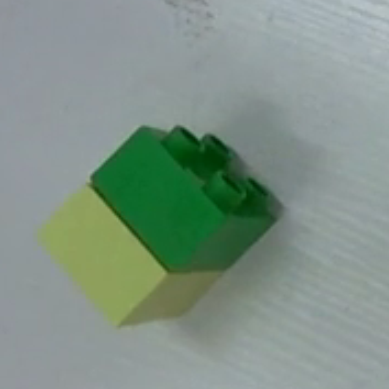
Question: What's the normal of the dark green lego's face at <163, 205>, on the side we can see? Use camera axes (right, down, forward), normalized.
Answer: (-0.40, -0.04, -0.91)

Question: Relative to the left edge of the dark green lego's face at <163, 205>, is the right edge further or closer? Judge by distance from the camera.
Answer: Closer.

